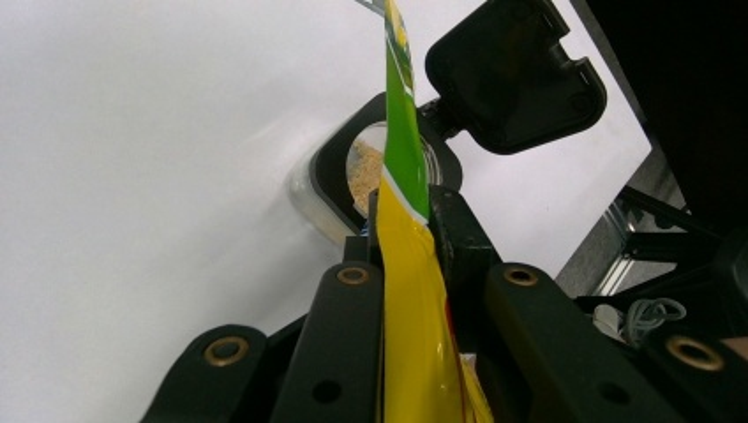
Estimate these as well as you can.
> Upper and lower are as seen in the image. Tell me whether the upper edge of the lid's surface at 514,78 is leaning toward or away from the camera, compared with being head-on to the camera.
Toward
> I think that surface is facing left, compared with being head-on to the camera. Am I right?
Yes
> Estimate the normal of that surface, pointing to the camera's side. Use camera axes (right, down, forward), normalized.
x=-0.58, y=0.68, z=-0.46
